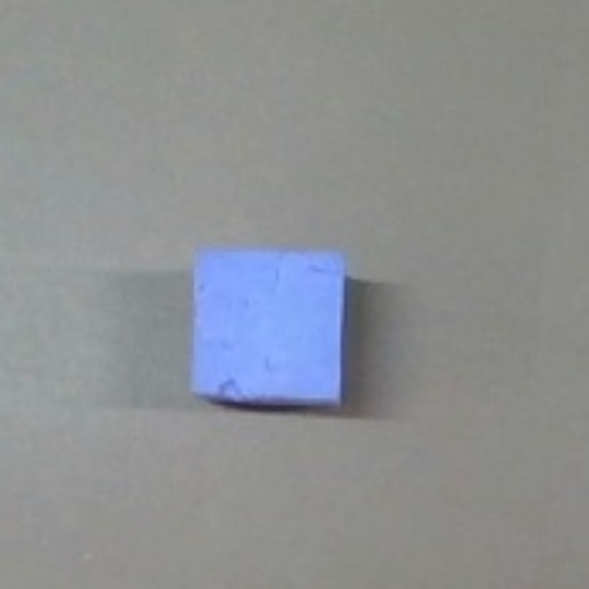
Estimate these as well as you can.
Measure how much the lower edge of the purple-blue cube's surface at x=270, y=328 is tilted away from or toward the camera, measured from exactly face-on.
6 degrees toward the camera.
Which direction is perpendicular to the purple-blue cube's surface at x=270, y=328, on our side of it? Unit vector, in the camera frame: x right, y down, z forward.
(0.01, -0.13, -0.99)
